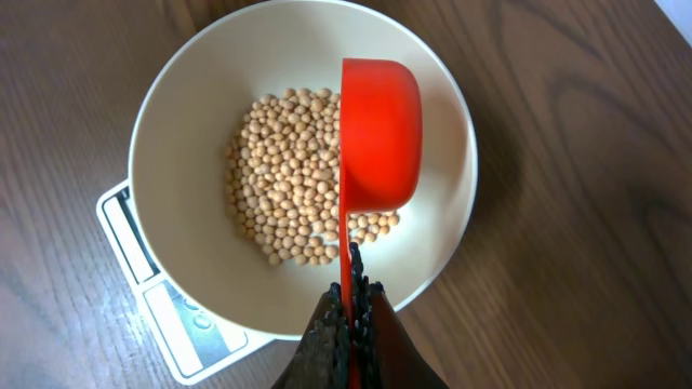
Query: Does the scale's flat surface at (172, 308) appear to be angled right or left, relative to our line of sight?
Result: Left
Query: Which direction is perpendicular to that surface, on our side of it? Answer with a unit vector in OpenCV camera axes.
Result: x=-0.10, y=-0.02, z=-0.99
